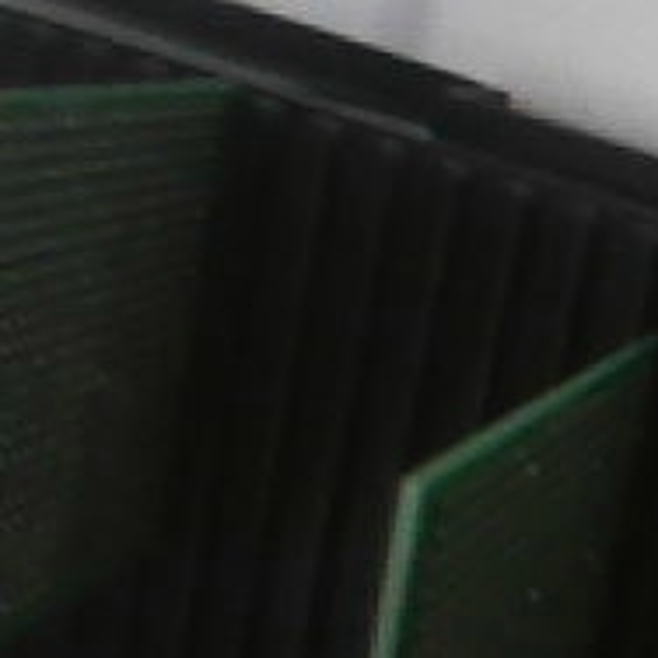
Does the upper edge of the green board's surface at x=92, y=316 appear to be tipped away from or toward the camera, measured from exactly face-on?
toward the camera
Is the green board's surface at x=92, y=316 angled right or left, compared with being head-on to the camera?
right
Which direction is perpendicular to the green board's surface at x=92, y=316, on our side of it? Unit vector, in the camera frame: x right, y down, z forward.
[0.88, 0.19, -0.44]
